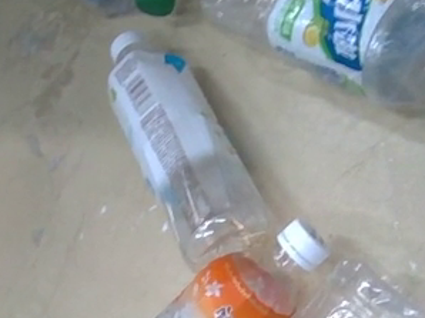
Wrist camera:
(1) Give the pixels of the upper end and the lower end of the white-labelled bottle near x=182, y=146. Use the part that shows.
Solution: x=123, y=33 and x=237, y=251
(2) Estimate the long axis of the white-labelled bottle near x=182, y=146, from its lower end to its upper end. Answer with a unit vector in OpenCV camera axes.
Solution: x=-0.40, y=-0.71, z=0.58
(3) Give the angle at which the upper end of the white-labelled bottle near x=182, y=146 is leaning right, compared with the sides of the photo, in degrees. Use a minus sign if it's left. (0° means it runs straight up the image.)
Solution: -28
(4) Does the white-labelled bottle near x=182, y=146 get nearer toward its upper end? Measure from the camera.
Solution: No
